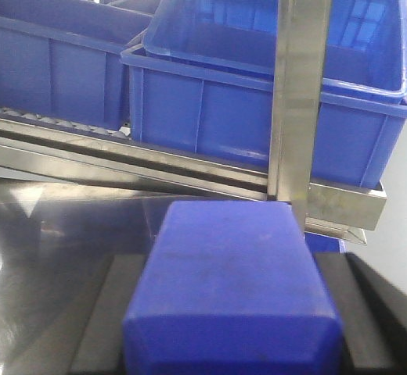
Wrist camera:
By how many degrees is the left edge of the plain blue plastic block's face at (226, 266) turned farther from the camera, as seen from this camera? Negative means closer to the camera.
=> 3
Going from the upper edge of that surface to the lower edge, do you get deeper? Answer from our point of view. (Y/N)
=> N
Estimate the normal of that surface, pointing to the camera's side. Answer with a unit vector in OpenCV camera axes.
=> x=-0.05, y=-0.92, z=-0.40
